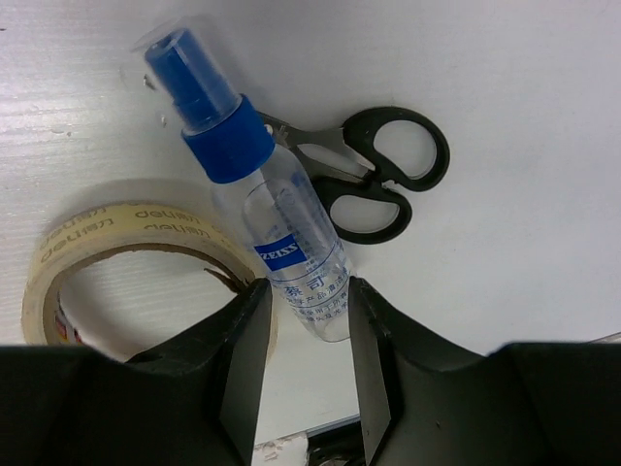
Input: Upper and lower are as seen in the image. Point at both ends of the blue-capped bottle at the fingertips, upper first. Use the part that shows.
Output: (164,35) and (347,336)
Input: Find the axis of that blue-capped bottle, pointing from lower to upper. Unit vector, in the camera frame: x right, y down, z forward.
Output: x=-0.45, y=-0.78, z=-0.43
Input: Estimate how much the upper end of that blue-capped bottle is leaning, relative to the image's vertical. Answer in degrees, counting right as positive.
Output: -31
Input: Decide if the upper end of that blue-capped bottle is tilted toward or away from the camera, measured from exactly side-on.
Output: toward
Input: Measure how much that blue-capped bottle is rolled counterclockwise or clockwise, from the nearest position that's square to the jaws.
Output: 27° counterclockwise
